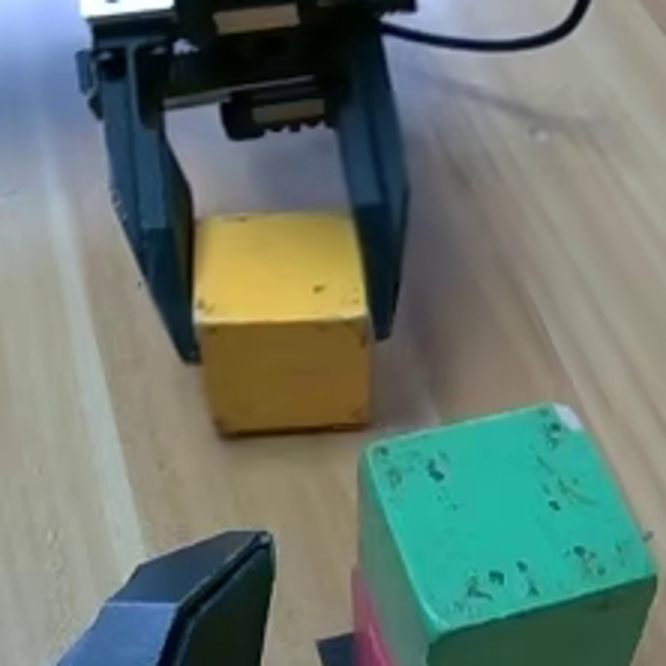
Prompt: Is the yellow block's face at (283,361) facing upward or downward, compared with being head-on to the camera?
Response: Downward

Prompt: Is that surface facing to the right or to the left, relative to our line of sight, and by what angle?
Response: 3° to the right

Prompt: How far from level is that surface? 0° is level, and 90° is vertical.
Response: 83°

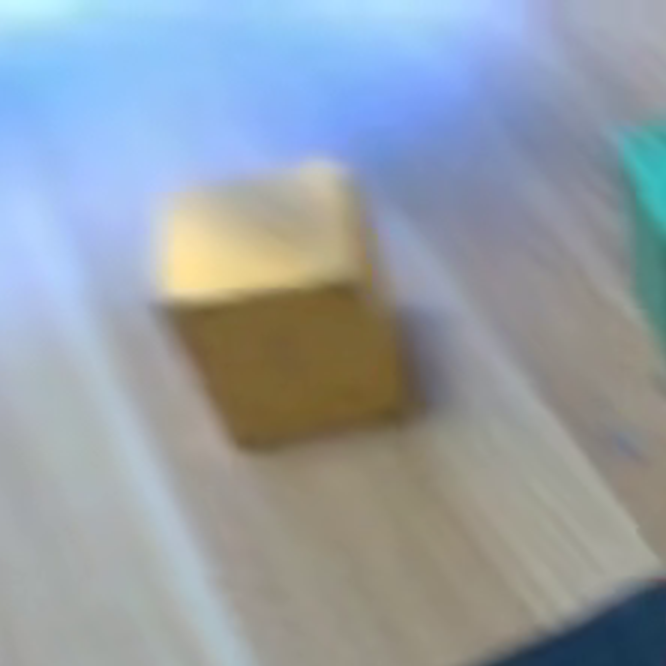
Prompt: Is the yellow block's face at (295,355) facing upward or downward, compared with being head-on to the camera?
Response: Downward

